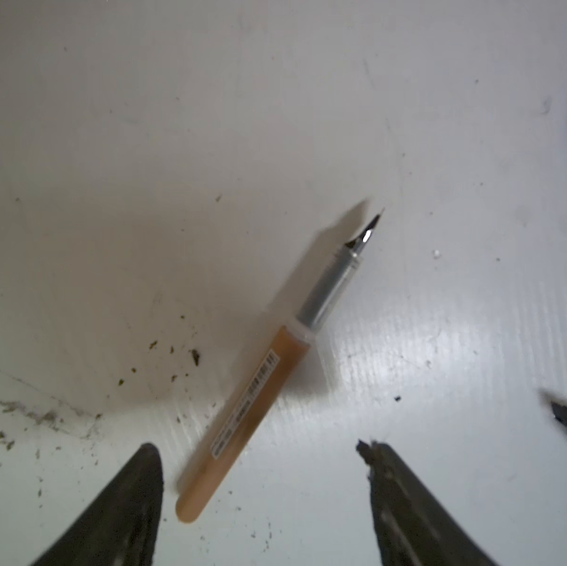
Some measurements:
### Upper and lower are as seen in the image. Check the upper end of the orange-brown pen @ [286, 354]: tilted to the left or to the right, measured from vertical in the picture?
Right

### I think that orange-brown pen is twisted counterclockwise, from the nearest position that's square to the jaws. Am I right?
No

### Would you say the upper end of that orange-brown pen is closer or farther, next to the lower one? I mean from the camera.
Closer

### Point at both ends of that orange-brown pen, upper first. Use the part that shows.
[378, 213] and [179, 519]

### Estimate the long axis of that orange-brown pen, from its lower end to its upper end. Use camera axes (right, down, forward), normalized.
[0.55, -0.82, -0.14]

